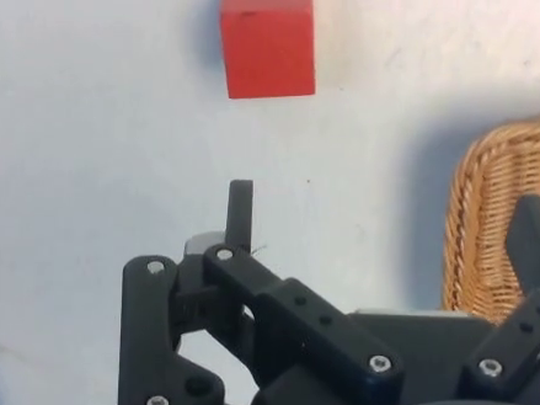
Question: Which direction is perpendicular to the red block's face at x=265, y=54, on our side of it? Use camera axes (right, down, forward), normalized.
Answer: (-0.03, 0.60, -0.80)

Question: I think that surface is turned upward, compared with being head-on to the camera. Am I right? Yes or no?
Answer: no

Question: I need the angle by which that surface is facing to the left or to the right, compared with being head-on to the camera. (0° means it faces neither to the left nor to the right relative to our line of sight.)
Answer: 2° left

